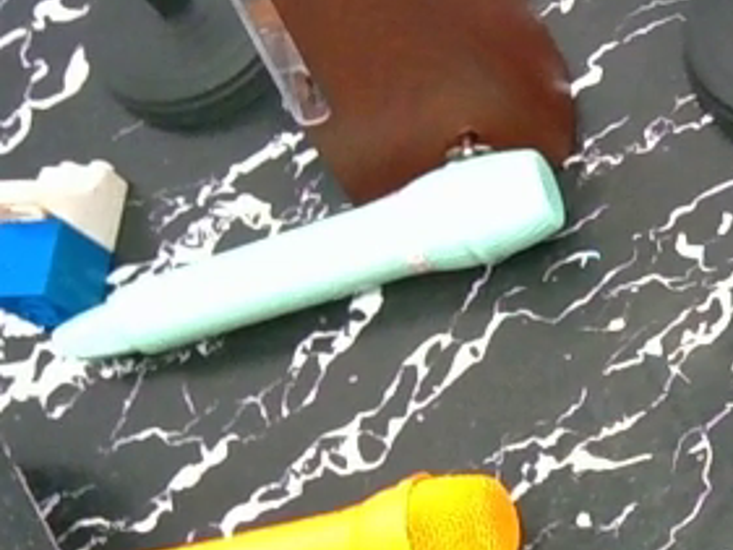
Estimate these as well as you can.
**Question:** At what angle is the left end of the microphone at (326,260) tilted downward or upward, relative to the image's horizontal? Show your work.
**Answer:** Ends: left (56,350); right (556,182)
Result: Downward by 19°.

